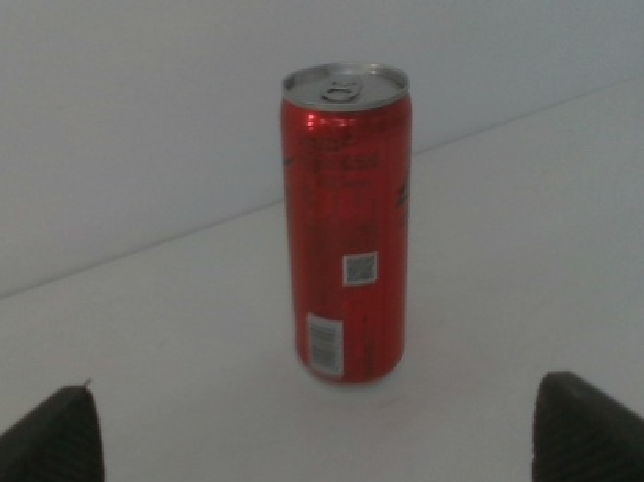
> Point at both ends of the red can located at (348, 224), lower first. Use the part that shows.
(351, 382) and (344, 63)
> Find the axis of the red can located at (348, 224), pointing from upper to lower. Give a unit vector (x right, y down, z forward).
[0.04, 0.84, 0.55]
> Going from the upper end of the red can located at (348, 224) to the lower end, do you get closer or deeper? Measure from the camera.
Deeper
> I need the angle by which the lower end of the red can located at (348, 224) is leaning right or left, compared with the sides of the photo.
1 degree right
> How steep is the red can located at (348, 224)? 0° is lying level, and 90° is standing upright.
88 degrees
